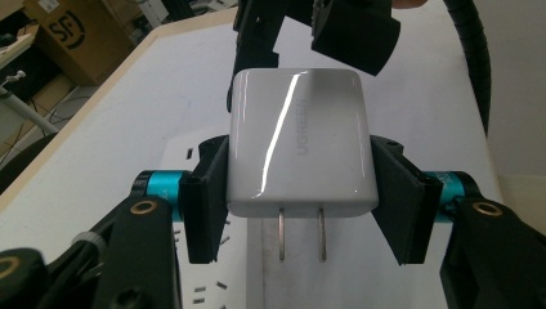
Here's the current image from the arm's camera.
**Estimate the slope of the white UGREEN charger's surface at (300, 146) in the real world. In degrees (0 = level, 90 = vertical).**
25°

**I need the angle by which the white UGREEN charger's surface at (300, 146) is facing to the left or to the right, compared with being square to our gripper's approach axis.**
1° to the right

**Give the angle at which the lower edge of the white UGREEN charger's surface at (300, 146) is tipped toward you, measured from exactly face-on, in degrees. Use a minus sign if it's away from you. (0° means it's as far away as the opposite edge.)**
25

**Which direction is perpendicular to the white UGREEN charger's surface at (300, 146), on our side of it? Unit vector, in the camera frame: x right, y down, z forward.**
x=0.01, y=-0.39, z=-0.92

